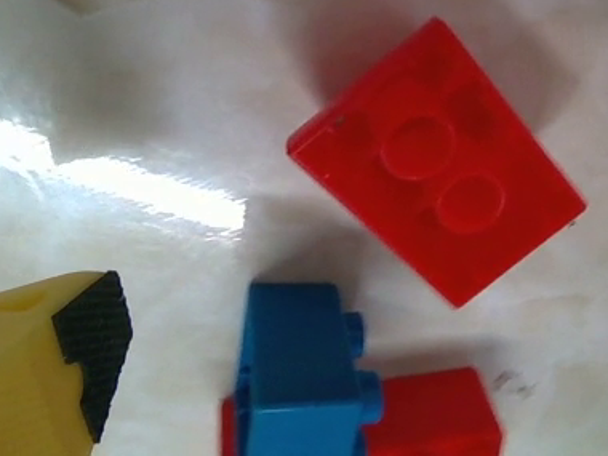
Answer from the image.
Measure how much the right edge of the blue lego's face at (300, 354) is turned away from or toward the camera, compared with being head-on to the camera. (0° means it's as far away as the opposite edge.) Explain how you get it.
Normal (right, down, forward): (0.11, -0.80, -0.59)
Result: 8° away from the camera
